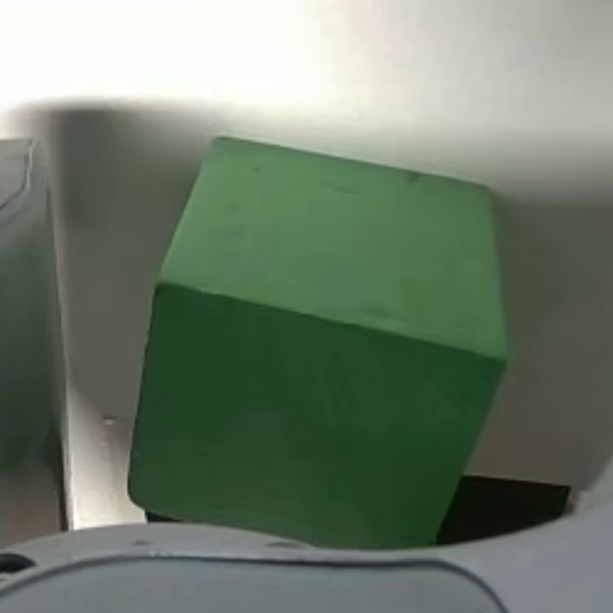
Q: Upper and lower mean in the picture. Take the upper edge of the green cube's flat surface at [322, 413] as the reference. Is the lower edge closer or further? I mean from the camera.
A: further
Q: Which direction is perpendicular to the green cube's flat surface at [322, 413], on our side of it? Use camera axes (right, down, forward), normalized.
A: x=-0.10, y=0.54, z=-0.84
